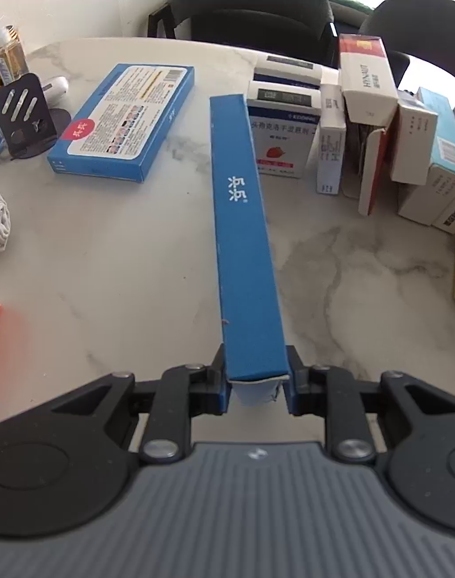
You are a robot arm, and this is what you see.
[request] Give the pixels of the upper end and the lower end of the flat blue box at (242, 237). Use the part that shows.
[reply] (227, 95) and (259, 379)
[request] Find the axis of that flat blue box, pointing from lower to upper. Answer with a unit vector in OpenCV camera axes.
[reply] [-0.08, -0.90, 0.43]
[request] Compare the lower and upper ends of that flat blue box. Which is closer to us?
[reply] the lower end
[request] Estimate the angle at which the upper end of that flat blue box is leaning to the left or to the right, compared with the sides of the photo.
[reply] 6° to the left
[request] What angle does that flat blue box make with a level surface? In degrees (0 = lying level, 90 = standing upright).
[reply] 4°
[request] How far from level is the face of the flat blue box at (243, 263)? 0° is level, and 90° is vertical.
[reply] 9°
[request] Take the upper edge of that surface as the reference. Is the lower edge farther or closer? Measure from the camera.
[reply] closer
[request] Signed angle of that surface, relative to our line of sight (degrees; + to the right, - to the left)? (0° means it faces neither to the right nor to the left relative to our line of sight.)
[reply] -5
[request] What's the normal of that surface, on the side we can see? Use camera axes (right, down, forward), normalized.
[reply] [-0.12, -0.42, -0.90]
